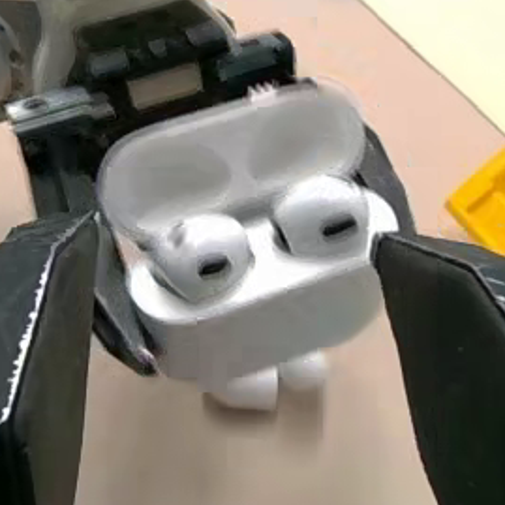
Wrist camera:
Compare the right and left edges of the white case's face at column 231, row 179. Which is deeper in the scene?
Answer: Right
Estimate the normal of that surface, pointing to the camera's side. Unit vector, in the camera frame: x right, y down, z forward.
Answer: x=0.27, y=0.17, z=-0.95
